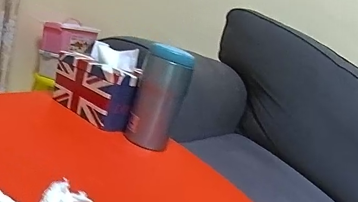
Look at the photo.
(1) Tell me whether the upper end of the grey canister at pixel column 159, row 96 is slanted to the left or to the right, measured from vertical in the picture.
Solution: To the right.
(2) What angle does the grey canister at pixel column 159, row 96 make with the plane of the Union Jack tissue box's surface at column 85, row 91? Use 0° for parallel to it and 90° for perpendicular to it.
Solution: 3°.
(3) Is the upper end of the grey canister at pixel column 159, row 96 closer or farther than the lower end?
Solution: Closer.
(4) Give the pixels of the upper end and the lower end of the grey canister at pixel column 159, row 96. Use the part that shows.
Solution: column 176, row 47 and column 142, row 146
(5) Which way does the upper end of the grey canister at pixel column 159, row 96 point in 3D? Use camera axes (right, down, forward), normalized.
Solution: (0.37, -0.92, -0.16)
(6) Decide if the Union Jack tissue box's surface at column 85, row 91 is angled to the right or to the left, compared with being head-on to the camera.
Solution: To the left.
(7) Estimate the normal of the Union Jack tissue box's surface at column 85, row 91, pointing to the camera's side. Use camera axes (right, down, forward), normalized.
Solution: (-0.64, -0.07, -0.76)
